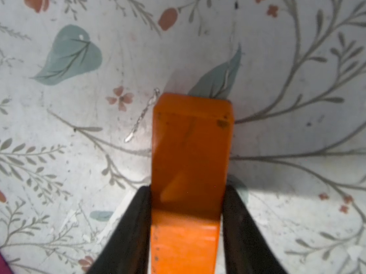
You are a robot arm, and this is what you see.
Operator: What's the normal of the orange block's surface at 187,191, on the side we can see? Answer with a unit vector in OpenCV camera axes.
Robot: x=-0.11, y=0.50, z=-0.86
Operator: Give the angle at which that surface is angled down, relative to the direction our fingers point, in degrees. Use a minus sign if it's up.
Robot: -11
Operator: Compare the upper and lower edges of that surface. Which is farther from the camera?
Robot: the lower edge
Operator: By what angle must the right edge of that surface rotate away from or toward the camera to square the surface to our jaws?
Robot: turn it away from the camera by 4°
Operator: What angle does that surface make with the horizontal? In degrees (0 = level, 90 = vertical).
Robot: 3°
